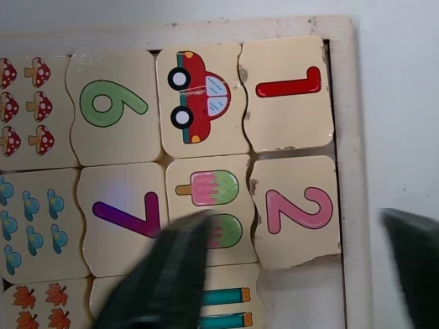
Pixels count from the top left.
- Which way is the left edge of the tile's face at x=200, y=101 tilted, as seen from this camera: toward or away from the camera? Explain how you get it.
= Normal (right, down, forward): [-0.09, -0.07, -0.99]
Result: away
